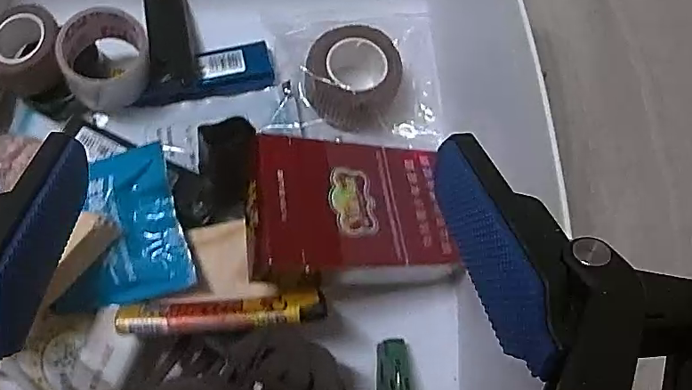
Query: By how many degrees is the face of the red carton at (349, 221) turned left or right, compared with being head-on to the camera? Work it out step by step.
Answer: Normal (right, down, forward): (0.45, -0.40, -0.80)
Result: 29 degrees right
